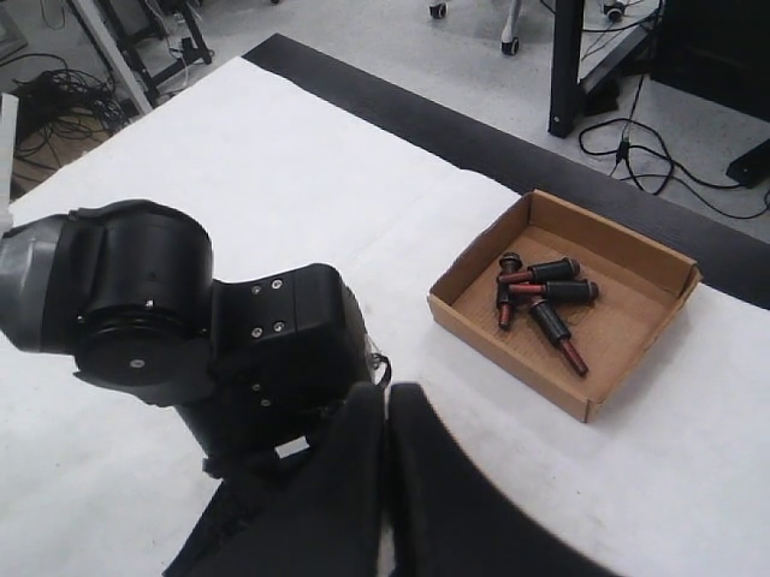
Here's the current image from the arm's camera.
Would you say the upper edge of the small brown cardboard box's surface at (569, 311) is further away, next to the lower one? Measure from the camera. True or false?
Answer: True
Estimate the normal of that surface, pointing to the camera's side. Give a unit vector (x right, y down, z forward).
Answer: x=-0.18, y=-0.57, z=-0.80
